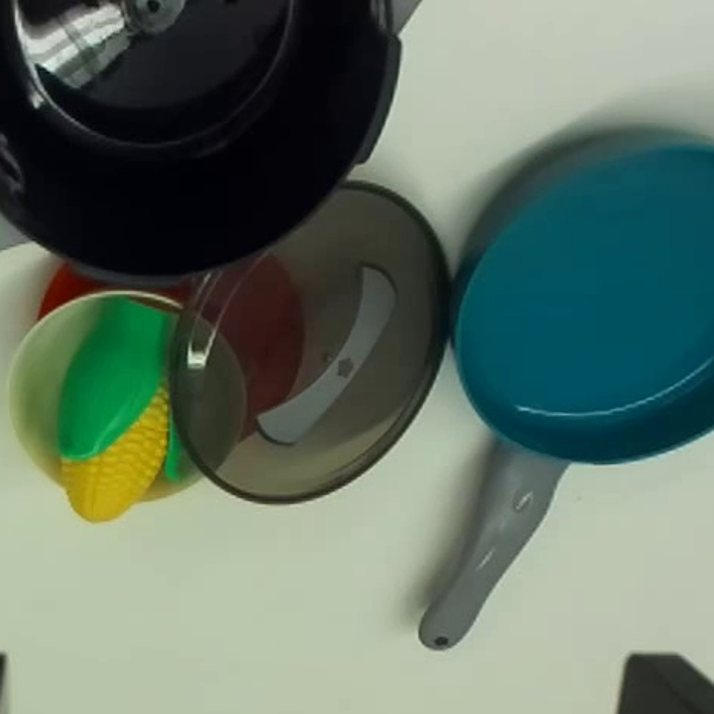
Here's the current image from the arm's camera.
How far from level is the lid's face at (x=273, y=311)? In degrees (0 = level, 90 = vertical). 30°
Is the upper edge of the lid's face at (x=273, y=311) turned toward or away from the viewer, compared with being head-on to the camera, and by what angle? toward the viewer by 13°
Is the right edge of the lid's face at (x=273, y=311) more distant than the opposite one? yes
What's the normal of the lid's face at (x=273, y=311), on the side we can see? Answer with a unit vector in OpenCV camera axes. x=0.62, y=0.22, z=-0.75
